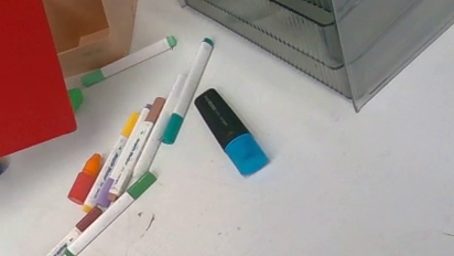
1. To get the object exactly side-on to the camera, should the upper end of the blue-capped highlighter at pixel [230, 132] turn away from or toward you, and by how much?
Turn it 38 degrees toward me
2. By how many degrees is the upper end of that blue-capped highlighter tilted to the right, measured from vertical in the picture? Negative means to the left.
-35
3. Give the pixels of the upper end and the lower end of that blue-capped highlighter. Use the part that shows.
[202, 93] and [258, 171]
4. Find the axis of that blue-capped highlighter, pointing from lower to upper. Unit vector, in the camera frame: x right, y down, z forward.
[-0.45, -0.64, 0.62]
